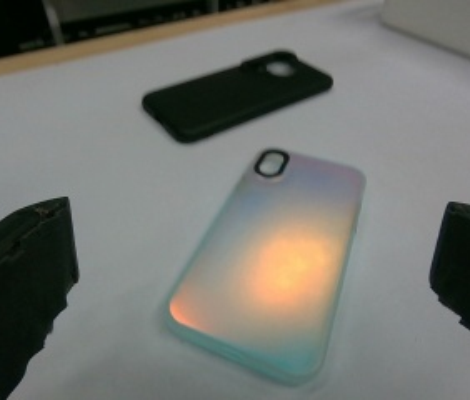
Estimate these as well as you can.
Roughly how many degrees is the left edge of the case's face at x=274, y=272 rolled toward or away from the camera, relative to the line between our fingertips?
0 degrees
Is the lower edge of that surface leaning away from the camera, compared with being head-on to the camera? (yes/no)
no
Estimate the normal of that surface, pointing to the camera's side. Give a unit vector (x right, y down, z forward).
x=0.04, y=-0.71, z=-0.70
